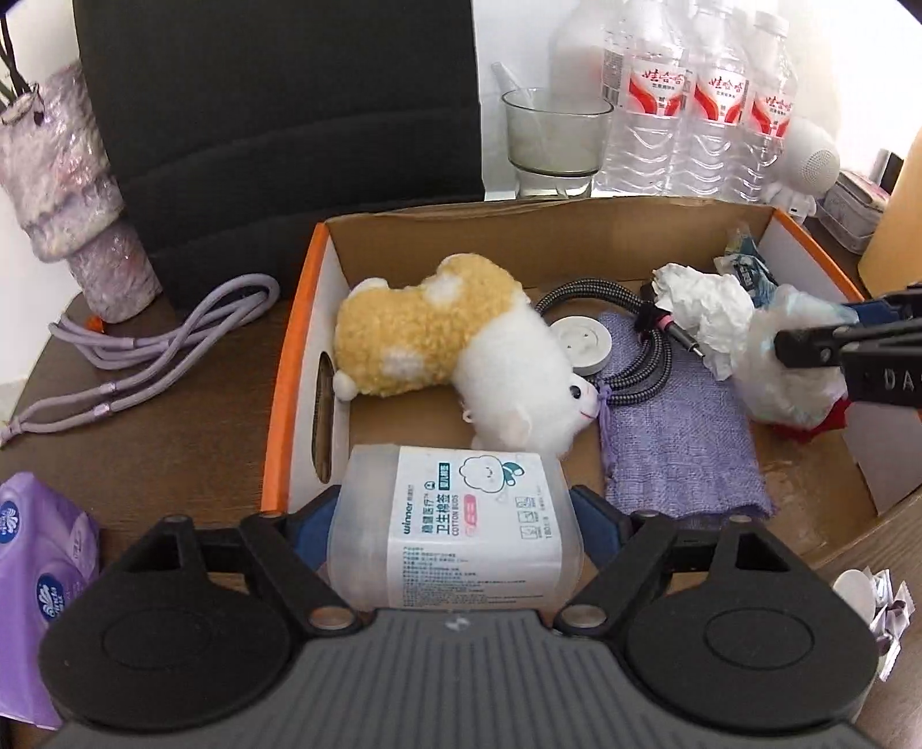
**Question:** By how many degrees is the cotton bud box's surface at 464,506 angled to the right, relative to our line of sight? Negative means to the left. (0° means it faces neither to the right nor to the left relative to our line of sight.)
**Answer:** 7

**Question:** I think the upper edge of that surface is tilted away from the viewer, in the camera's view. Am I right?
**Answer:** yes

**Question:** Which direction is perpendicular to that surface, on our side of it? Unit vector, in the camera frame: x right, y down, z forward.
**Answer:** [0.09, -0.81, -0.58]

